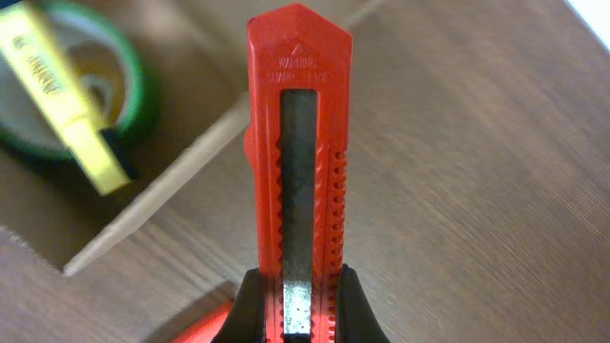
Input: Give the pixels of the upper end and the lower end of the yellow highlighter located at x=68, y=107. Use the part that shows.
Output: x=0, y=0 and x=118, y=188
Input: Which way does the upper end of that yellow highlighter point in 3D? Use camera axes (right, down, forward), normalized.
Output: (-0.47, -0.87, -0.12)
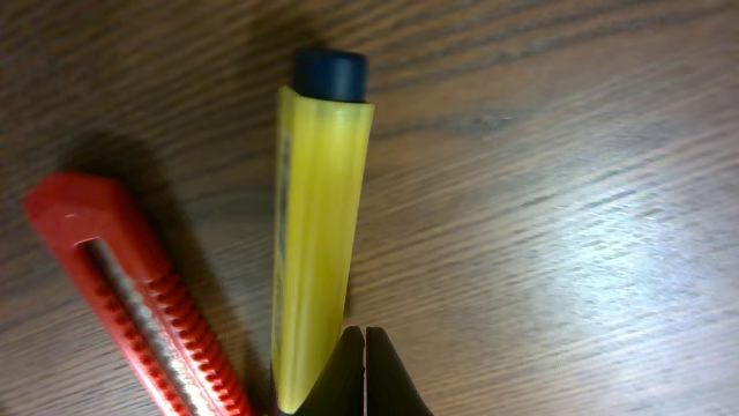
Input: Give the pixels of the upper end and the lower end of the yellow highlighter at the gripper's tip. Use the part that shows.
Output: x=330, y=49 and x=301, y=414
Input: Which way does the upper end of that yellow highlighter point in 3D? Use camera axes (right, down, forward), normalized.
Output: (0.12, -0.93, -0.35)
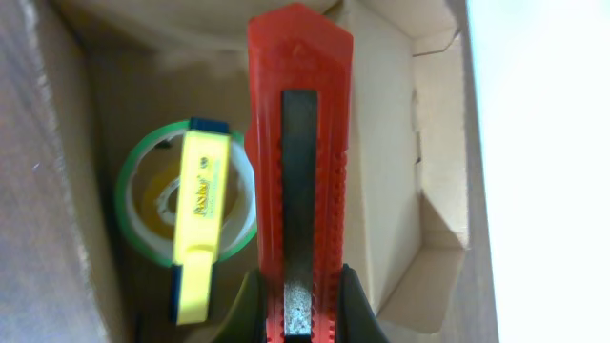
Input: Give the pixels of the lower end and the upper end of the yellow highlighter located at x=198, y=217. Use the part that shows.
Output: x=186, y=324 and x=210, y=120
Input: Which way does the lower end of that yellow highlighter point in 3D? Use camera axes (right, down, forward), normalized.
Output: (-0.12, 0.99, -0.01)
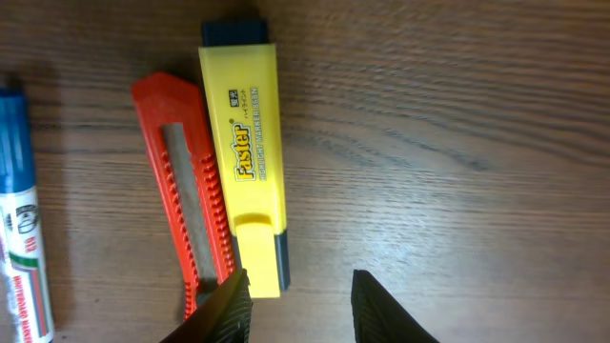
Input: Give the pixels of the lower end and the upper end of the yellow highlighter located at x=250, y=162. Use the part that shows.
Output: x=268, y=298 and x=232, y=21
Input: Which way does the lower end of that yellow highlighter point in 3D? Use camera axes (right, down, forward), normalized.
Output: (0.05, 0.92, 0.39)
